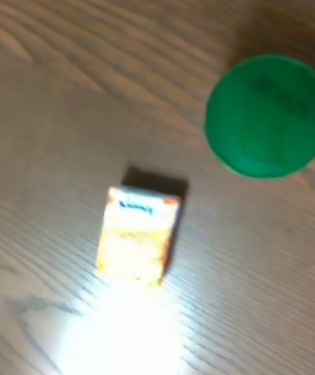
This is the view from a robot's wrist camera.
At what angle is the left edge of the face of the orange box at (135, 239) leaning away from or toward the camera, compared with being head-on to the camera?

Away by 9°.

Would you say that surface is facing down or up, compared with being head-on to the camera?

Down.

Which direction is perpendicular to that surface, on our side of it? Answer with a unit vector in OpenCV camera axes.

x=-0.10, y=0.10, z=-0.99

